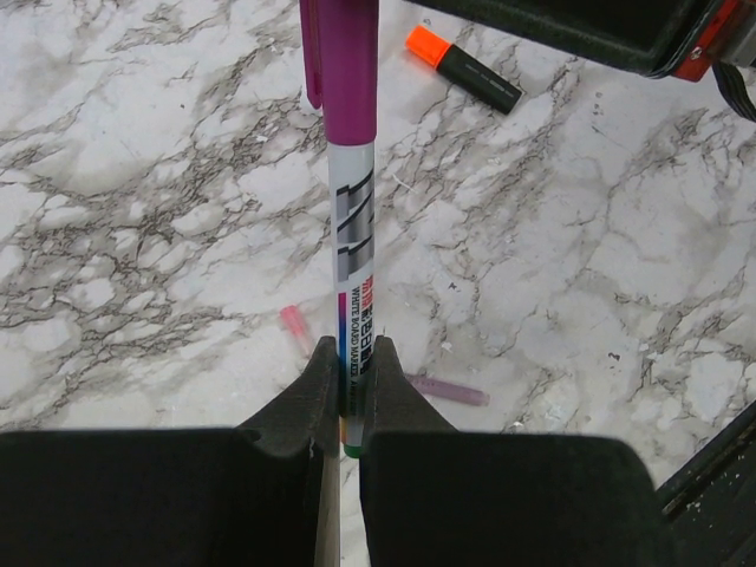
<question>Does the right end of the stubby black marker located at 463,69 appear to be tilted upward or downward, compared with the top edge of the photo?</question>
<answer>downward</answer>
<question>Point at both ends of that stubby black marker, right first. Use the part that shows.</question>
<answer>516,103 and 409,34</answer>
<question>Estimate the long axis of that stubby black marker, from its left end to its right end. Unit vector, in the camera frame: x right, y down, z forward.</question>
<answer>(0.83, 0.56, -0.05)</answer>
